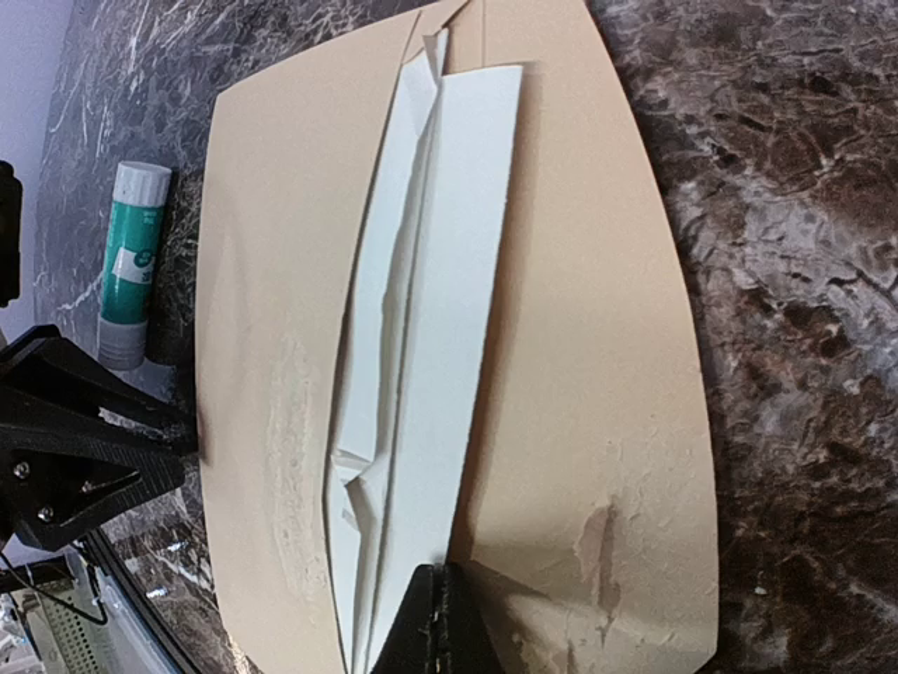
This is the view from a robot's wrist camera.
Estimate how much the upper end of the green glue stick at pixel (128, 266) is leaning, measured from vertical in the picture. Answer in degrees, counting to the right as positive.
7

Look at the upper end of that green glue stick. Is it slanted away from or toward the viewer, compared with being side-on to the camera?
Toward.

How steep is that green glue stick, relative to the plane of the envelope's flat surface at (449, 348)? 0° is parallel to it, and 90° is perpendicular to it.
1 degree.

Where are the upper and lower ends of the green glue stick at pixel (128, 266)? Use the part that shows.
(145, 163) and (120, 370)

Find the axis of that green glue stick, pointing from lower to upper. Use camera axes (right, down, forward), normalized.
(0.32, -0.90, -0.30)

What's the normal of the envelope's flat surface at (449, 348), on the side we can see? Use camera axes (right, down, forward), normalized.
(-0.57, 0.06, -0.82)

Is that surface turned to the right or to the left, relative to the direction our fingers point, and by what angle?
38 degrees left.

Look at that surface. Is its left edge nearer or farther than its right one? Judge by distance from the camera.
Farther.

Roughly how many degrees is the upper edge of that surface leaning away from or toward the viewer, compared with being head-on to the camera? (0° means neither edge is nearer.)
5 degrees toward.

